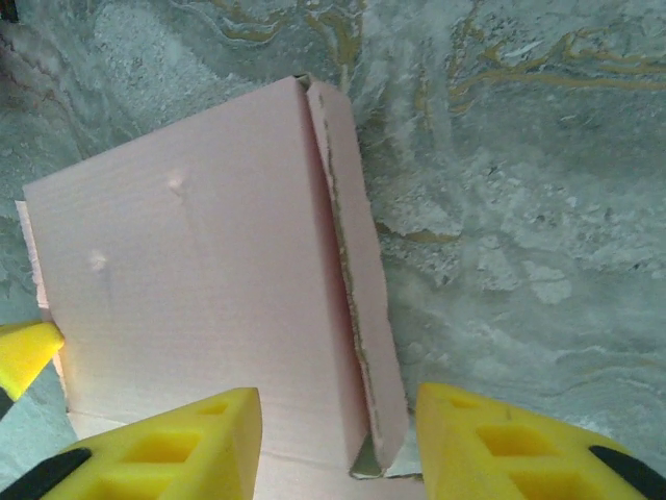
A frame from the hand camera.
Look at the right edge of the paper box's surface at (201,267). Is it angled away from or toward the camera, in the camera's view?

toward

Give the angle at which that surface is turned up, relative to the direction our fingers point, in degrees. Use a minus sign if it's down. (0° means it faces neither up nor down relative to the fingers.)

19

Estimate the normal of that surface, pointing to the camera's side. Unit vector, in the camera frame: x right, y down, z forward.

(-0.51, 0.11, -0.85)

